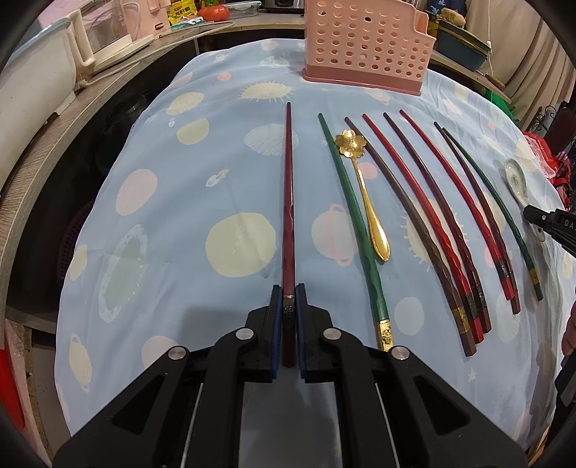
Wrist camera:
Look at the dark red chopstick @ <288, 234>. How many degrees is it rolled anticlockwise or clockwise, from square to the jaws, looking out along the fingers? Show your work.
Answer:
Ends: upper <288, 102>; lower <288, 367>
Axis, lower to upper (right, down, forward): x=0.00, y=-0.88, z=0.48
Fingers: x=-0.01, y=-0.27, z=0.96
Result: 0 deg.
